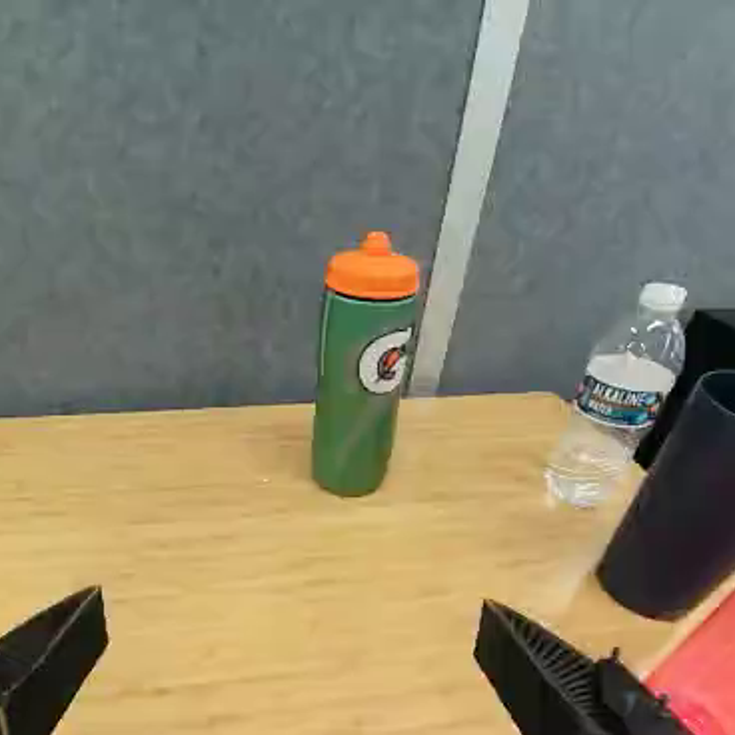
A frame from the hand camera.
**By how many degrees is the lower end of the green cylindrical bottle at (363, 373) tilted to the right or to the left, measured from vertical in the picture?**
6° left

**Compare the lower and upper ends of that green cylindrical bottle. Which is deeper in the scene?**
Lower

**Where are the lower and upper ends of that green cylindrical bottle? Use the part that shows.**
(351, 497) and (377, 232)

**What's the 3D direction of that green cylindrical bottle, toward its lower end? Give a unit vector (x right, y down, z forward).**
[-0.08, 0.91, 0.41]

